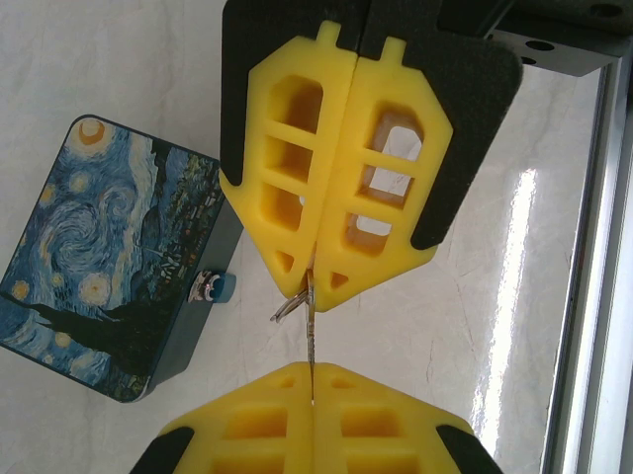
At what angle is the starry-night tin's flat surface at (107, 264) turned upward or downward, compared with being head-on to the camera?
Up by 3°.
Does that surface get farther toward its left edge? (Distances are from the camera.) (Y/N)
Y
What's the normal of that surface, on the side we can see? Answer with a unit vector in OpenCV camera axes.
x=-0.08, y=-0.11, z=-0.99
